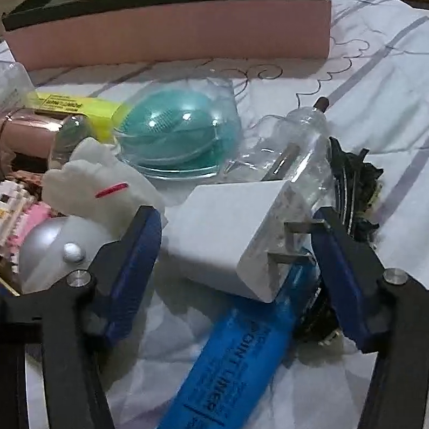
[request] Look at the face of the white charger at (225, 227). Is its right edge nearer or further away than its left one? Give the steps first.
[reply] Normal (right, down, forward): x=-0.44, y=-0.68, z=-0.59
Result: nearer
